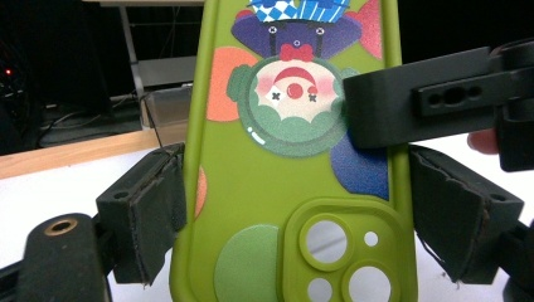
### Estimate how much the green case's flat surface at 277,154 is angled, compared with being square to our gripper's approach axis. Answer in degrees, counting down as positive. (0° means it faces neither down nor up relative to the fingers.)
-30

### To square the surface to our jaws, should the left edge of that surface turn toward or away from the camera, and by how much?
Turn it toward the camera by 2°.

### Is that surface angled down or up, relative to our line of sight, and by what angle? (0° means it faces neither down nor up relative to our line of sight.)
Up by 12°.

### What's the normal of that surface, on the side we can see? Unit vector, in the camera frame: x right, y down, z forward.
[-0.03, -0.22, -0.98]

